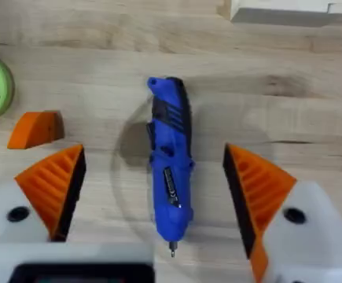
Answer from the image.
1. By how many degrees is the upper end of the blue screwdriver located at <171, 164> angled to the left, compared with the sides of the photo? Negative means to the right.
1
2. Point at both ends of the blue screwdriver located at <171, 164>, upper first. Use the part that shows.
<170, 76> and <172, 256>
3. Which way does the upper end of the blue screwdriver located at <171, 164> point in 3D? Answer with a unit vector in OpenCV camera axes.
[-0.01, -1.00, -0.04]
